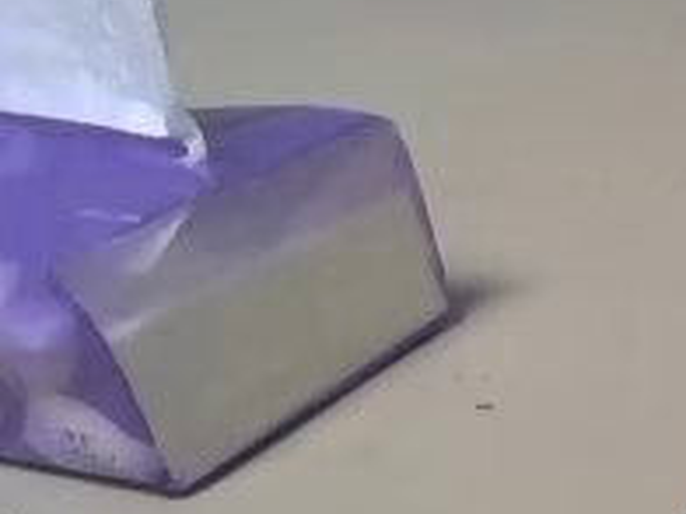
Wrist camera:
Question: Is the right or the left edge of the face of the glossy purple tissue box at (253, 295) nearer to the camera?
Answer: left

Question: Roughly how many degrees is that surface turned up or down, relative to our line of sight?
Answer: down by 2 degrees

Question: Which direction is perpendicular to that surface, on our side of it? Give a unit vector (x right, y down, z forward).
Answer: (0.67, 0.01, -0.74)

